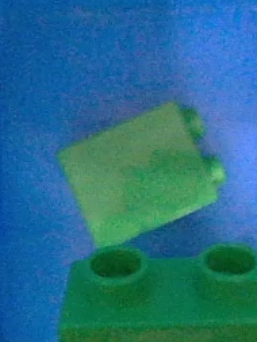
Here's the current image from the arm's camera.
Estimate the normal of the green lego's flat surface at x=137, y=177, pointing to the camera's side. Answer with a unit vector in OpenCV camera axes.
x=-0.07, y=-0.05, z=-1.00

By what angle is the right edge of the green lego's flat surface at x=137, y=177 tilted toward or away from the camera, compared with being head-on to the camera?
3 deg toward the camera

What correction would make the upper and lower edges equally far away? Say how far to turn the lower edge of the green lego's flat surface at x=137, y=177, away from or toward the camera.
Turn it 2 deg away from the camera

